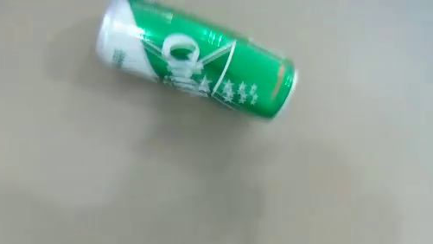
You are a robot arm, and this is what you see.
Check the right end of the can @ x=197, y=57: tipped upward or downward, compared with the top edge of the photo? Downward.
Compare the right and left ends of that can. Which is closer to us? The left end.
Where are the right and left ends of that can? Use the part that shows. x=289, y=97 and x=100, y=27
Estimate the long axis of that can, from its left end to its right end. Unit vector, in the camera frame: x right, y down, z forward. [0.91, 0.34, 0.25]
